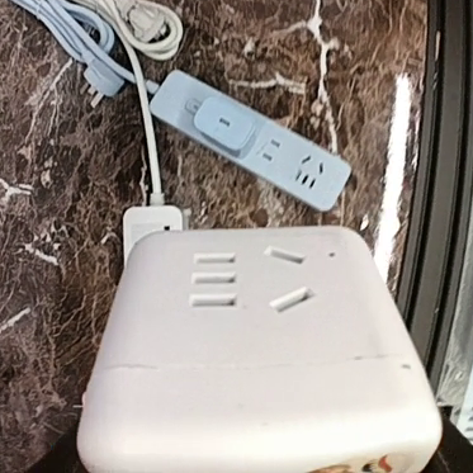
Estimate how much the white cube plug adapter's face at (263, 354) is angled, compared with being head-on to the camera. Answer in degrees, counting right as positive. 0
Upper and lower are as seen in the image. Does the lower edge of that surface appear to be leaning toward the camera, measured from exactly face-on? yes
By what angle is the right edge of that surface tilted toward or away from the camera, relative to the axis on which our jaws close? 1 deg away
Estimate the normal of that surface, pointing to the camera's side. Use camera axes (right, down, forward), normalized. x=-0.03, y=-0.83, z=-0.55
